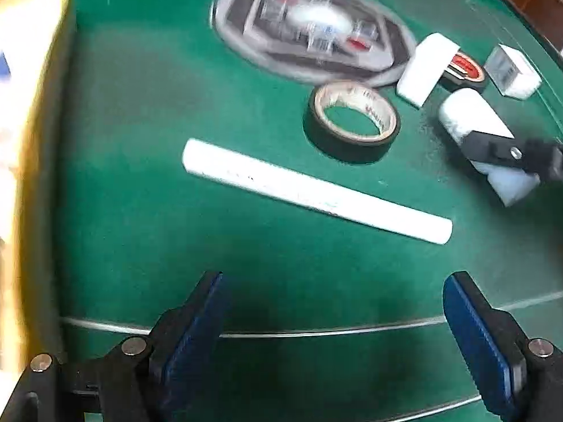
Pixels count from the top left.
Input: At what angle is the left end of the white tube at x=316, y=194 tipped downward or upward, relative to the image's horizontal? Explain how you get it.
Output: Ends: left x=182, y=152; right x=451, y=235
Result: up by 17°
